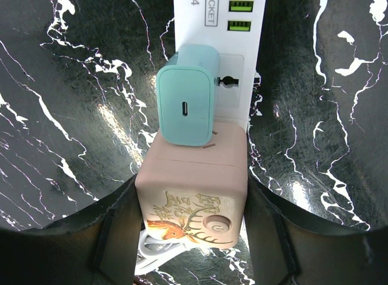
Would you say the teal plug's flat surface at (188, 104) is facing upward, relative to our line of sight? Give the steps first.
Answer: Normal (right, down, forward): [-0.14, 0.55, -0.82]
Result: no
